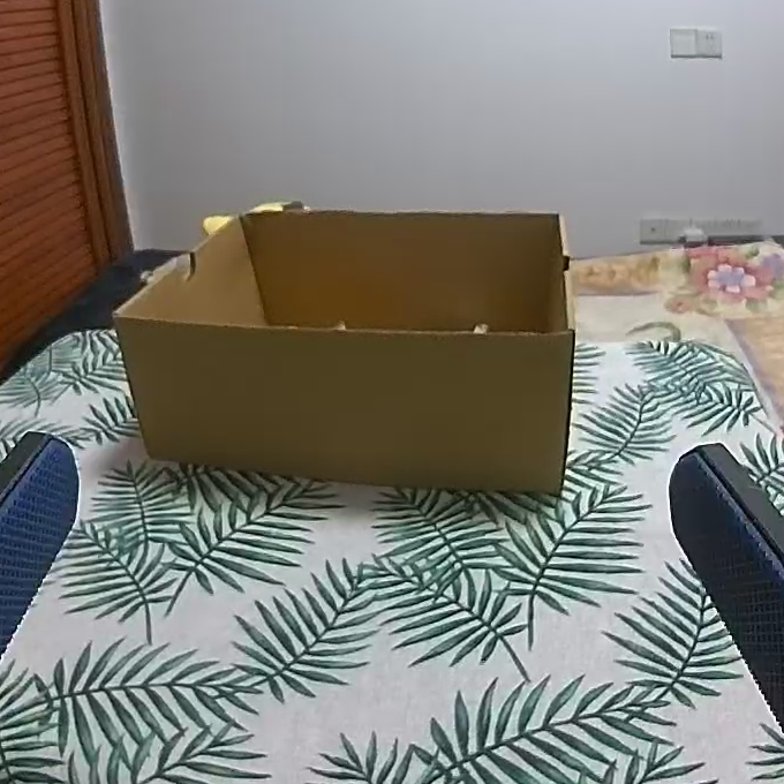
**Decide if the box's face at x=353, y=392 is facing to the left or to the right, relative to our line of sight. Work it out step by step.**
Normal (right, down, forward): (-0.18, 0.56, -0.81)
Result: left

